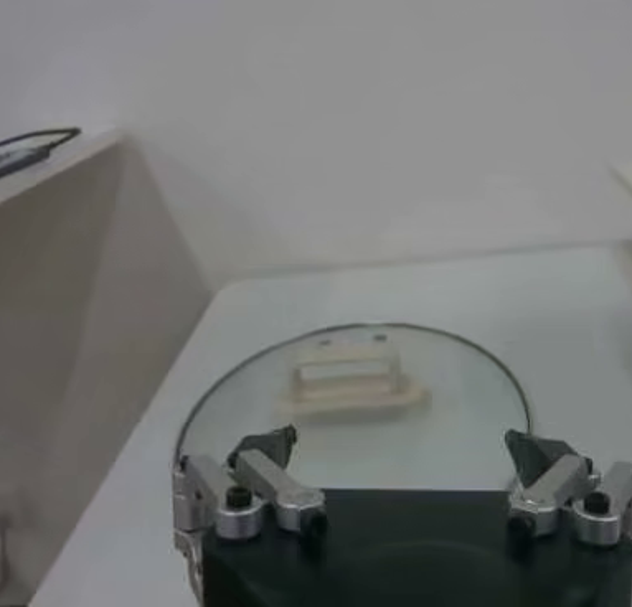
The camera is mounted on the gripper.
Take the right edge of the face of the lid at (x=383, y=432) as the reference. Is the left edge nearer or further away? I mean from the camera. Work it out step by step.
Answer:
Normal (right, down, forward): (-0.17, -0.85, -0.50)
Result: further away
